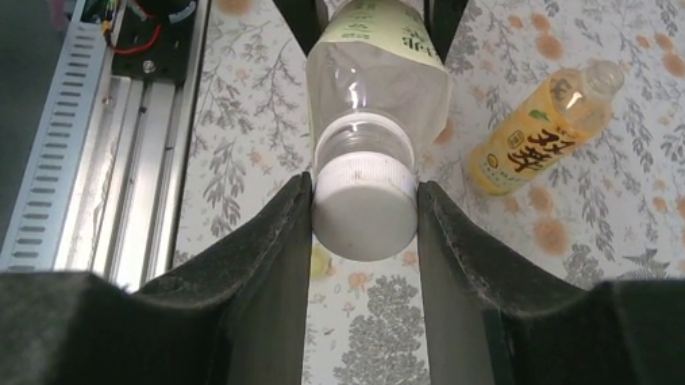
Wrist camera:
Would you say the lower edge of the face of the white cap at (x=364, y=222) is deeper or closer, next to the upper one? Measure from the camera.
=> deeper
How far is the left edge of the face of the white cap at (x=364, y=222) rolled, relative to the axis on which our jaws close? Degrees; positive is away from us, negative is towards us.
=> 0
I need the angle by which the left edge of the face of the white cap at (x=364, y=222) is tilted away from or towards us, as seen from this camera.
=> away from us by 1°
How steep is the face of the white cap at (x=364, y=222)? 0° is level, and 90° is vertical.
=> 62°
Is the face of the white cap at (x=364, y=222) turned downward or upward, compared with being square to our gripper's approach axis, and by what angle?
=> upward by 17°
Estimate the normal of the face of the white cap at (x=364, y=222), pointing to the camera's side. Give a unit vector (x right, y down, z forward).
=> [-0.05, 0.64, -0.77]
